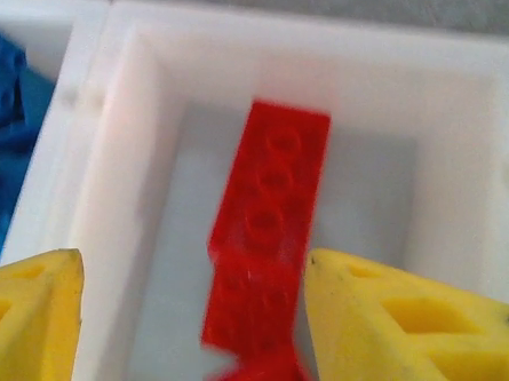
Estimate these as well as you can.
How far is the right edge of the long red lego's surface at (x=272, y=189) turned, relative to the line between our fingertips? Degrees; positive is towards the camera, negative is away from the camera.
9
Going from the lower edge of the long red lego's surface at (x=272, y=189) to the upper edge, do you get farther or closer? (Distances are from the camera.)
Farther.
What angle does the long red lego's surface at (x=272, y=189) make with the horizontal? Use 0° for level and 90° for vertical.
5 degrees.
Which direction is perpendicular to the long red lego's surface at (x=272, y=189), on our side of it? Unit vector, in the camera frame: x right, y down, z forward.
x=-0.03, y=-0.19, z=-0.98
